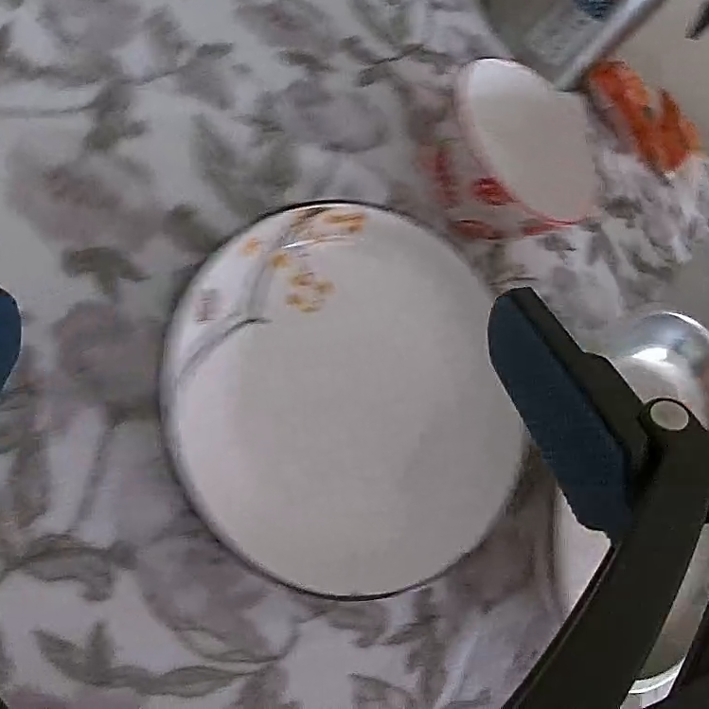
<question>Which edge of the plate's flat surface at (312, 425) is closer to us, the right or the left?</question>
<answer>Left</answer>
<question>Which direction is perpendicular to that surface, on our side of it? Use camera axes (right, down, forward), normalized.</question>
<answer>(0.48, -0.21, -0.85)</answer>
